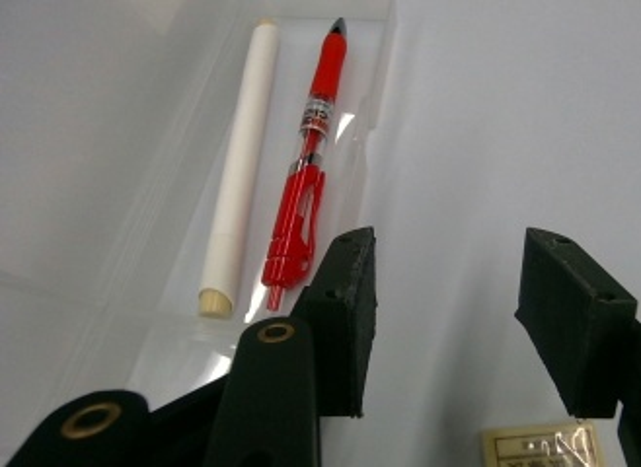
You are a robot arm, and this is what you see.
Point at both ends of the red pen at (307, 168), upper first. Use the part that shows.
(339, 17) and (277, 309)
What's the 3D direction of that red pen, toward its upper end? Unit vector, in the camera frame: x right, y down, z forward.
[0.16, -0.90, 0.40]
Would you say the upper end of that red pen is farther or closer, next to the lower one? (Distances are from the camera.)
Farther
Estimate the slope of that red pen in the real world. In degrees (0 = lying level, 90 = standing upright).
1°
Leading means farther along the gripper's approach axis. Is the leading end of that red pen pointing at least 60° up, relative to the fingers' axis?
No
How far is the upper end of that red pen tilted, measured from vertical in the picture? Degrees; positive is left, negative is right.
-12
